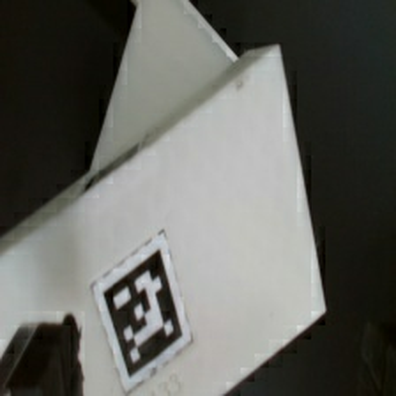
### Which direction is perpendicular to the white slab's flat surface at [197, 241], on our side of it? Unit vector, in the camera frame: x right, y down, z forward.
(0.15, 0.22, -0.96)

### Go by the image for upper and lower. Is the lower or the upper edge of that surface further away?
lower

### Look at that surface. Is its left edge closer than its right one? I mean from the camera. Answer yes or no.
yes

